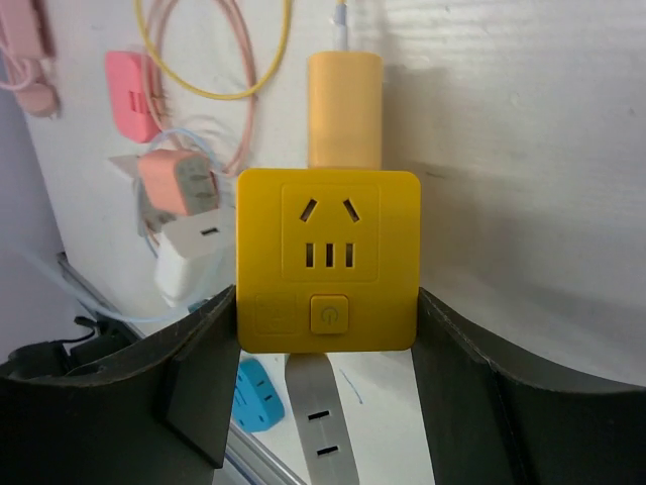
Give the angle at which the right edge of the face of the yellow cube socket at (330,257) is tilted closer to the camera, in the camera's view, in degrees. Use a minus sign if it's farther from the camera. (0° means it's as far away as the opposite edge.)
-4
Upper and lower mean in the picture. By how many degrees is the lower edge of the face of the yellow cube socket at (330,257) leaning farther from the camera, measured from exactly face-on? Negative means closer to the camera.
2
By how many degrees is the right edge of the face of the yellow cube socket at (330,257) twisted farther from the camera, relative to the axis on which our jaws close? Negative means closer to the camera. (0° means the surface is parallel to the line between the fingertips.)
4
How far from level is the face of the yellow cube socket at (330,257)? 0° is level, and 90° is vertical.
51°.
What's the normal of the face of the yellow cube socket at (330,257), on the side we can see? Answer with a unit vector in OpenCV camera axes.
(0.05, 0.00, -1.00)
